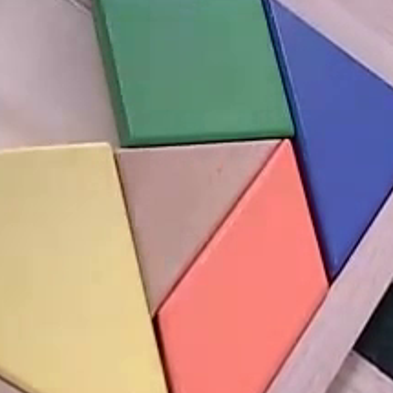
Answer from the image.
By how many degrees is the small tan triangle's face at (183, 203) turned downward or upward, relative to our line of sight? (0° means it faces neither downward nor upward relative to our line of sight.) 25 degrees up
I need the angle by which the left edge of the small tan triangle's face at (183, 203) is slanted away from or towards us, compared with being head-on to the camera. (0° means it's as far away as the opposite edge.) 9 degrees towards
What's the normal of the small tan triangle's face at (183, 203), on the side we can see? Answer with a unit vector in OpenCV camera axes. [0.16, -0.43, -0.89]
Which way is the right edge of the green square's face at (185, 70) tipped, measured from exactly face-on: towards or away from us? Away
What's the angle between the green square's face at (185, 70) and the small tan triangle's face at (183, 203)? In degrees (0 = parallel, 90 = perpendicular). 1 degree
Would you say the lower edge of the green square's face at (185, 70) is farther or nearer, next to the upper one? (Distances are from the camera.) Nearer
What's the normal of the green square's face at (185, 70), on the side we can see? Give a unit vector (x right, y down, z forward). [0.15, -0.44, -0.89]
